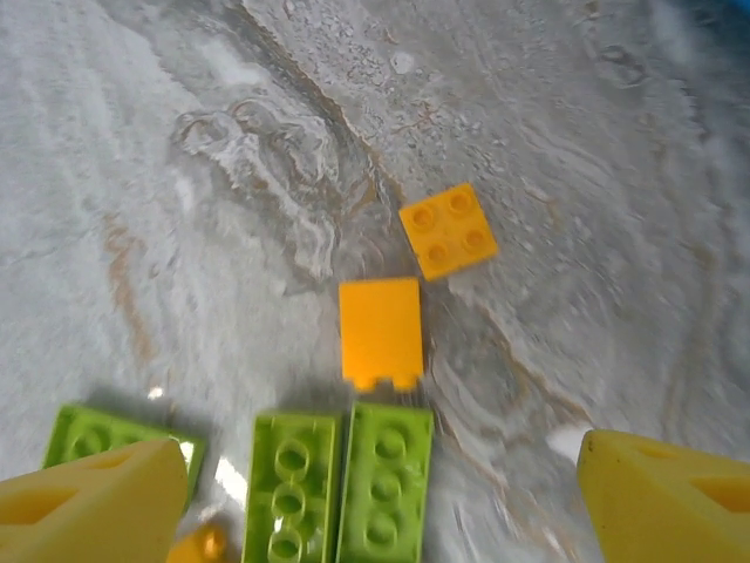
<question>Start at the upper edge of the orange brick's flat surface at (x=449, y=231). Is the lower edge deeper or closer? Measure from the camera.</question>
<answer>closer</answer>
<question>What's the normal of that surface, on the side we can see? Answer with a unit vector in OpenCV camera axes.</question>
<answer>[-0.13, -0.11, -0.98]</answer>
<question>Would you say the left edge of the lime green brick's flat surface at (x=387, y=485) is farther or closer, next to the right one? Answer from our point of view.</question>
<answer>farther</answer>
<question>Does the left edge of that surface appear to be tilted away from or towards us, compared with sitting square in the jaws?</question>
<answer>away from us</answer>
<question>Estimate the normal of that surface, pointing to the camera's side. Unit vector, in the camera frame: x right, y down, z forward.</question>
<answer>[-0.17, -0.13, -0.98]</answer>
